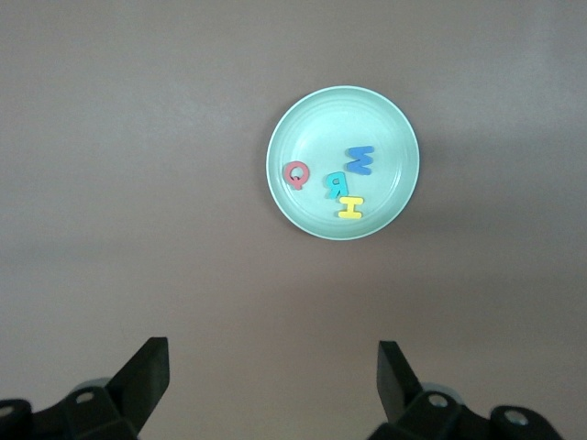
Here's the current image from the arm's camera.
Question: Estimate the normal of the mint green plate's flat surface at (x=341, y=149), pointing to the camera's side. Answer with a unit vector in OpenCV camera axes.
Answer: [-0.02, 0.24, -0.97]

